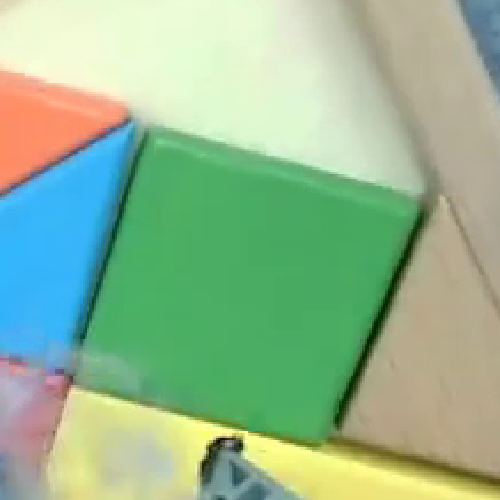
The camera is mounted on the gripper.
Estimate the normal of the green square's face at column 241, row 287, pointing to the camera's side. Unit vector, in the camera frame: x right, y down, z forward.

(0.12, 0.27, -0.95)

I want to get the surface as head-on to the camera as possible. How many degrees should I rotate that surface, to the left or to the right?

turn it 7 degrees left

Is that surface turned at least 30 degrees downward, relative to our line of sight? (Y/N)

N

